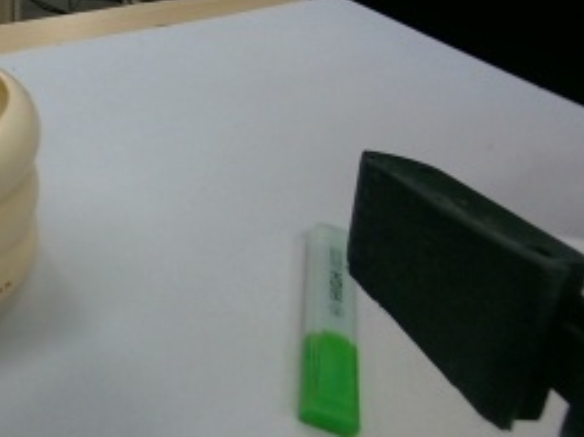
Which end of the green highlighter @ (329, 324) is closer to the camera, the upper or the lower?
The lower end.
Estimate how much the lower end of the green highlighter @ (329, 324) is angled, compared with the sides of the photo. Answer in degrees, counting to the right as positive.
1
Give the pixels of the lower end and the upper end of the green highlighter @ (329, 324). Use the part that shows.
(332, 433) and (327, 225)
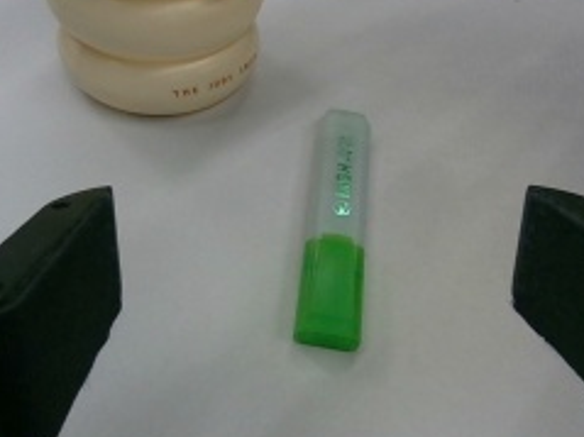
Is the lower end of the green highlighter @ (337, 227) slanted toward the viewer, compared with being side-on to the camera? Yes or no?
Yes.
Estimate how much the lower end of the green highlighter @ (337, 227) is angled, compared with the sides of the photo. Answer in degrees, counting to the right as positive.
-4
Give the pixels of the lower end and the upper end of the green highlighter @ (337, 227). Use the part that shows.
(328, 347) and (345, 111)
